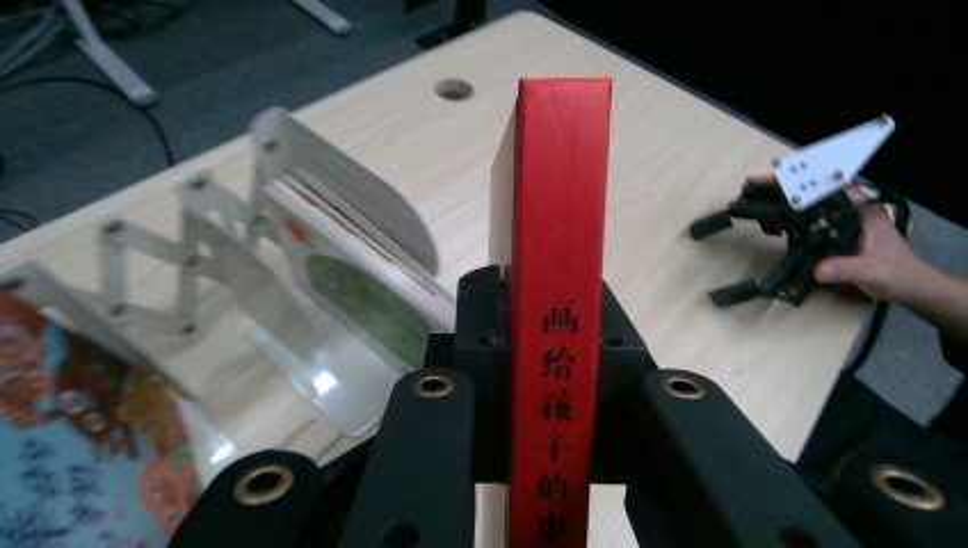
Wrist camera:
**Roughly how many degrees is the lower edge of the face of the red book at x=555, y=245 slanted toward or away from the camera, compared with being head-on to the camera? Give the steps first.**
Normal (right, down, forward): [0.00, 0.18, -0.98]
Result: Away by 7 degrees.

